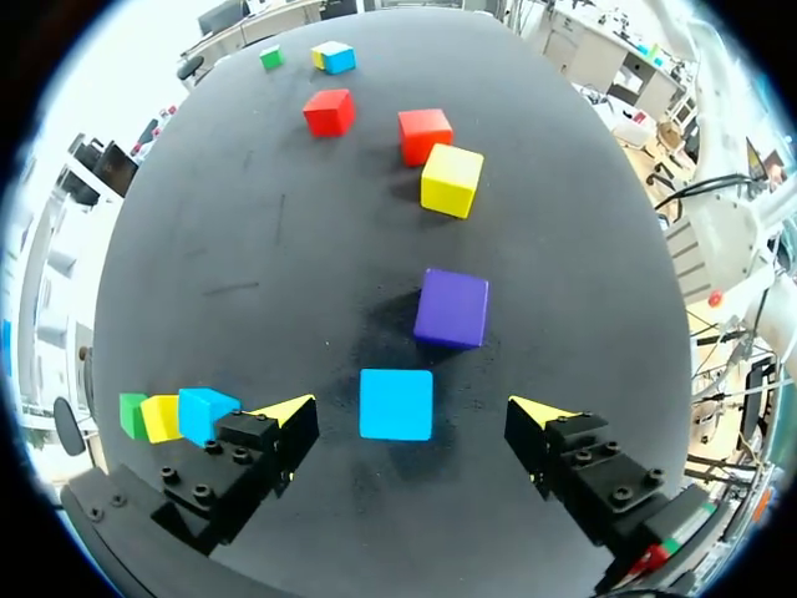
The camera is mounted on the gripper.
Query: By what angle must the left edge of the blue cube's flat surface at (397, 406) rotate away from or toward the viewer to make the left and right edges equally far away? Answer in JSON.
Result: {"turn": "toward", "degrees": 3}
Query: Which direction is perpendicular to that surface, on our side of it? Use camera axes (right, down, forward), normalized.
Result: (-0.05, -0.26, -0.96)
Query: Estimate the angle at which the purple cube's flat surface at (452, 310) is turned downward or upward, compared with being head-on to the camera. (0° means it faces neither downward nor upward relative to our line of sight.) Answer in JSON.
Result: {"direction": "up", "degrees": 12}
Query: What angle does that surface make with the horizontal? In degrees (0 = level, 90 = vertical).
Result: 1 degree
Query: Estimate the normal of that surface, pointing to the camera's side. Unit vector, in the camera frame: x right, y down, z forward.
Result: (-0.05, -0.24, -0.97)
